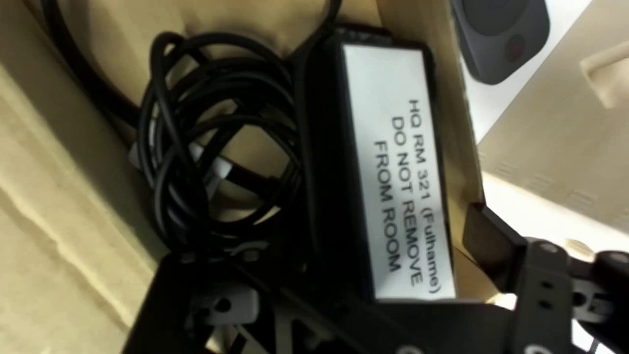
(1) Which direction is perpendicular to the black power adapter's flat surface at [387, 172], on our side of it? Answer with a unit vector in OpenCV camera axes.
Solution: (0.49, -0.05, -0.87)
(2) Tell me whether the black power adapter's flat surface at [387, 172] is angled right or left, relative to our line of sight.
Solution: Right.
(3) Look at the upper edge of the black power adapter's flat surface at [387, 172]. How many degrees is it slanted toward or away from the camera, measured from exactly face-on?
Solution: 4 degrees away.
